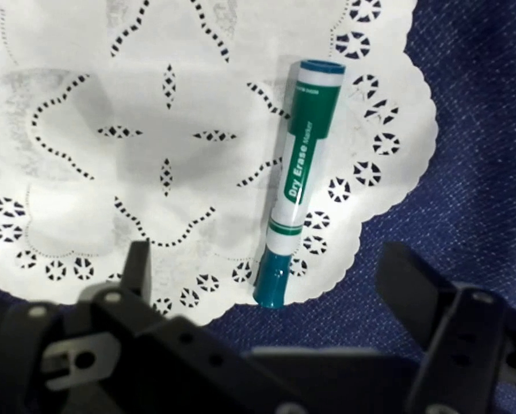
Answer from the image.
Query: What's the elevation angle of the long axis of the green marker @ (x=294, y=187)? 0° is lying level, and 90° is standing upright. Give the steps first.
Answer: Ends: upper (x=323, y=61); lower (x=266, y=307)
Axis, lower to upper (right, down, forward): x=0.17, y=-0.90, z=-0.41
Up: x=0.19, y=0.41, z=-0.89
Result: 2 deg
